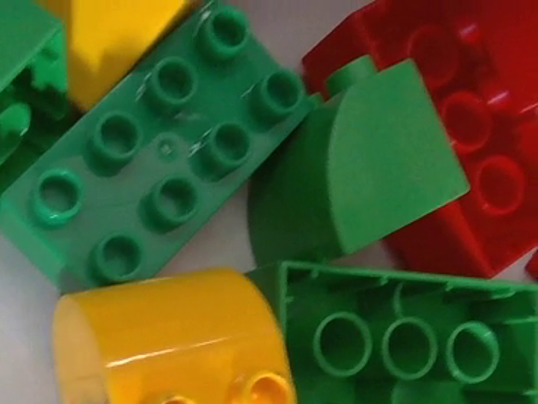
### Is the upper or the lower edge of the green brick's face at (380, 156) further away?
Upper

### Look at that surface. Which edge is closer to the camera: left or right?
Left

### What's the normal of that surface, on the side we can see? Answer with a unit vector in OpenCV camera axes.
x=0.48, y=-0.25, z=-0.84

